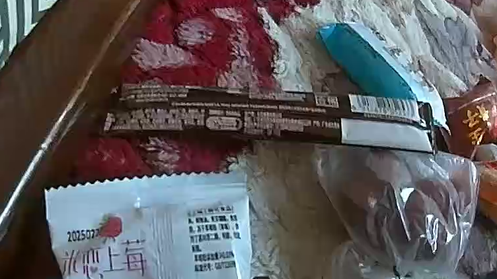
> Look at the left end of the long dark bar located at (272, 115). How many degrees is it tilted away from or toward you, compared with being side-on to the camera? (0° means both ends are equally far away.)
4 degrees toward
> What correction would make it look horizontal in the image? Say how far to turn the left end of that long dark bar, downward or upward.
turn it 3 degrees down
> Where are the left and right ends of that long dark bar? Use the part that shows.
(103, 109) and (438, 129)
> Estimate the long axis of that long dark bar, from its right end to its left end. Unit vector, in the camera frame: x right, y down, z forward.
(-1.00, -0.05, -0.01)
